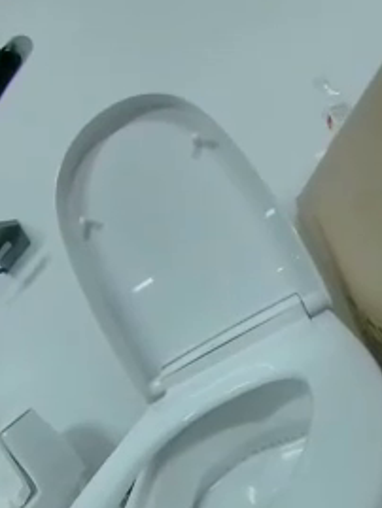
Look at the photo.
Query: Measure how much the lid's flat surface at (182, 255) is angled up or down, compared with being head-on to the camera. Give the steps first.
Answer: Normal (right, down, forward): (-0.31, -0.11, -0.95)
Result: 6° up
